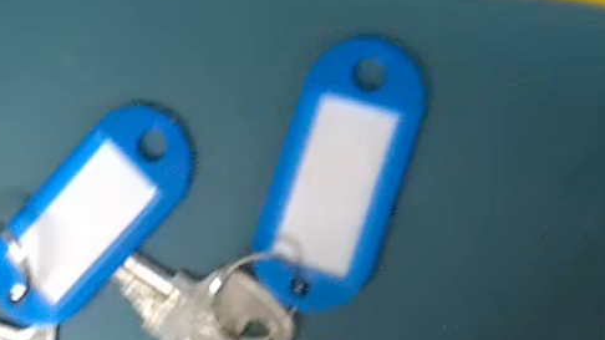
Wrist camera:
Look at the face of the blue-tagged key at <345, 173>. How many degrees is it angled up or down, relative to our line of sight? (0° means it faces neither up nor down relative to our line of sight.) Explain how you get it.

Normal (right, down, forward): (-0.01, -0.09, -1.00)
Result: up by 5 deg

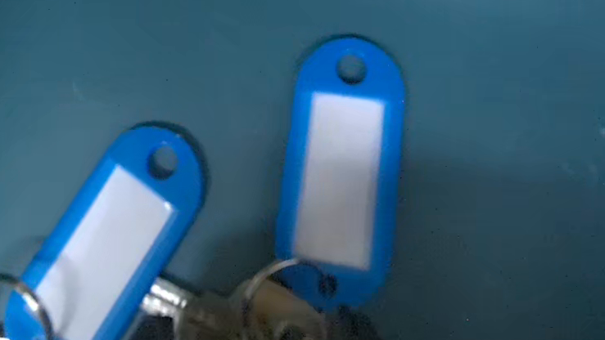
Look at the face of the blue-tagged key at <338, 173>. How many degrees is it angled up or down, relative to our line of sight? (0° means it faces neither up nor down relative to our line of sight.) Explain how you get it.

Normal (right, down, forward): (0.03, -0.05, -1.00)
Result: up by 2 deg

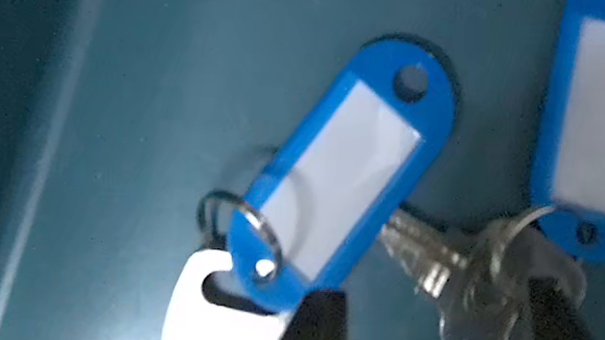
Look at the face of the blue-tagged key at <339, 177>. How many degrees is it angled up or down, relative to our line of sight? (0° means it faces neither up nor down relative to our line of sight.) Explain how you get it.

Normal (right, down, forward): (-0.20, 0.16, -0.97)
Result: down by 10 deg

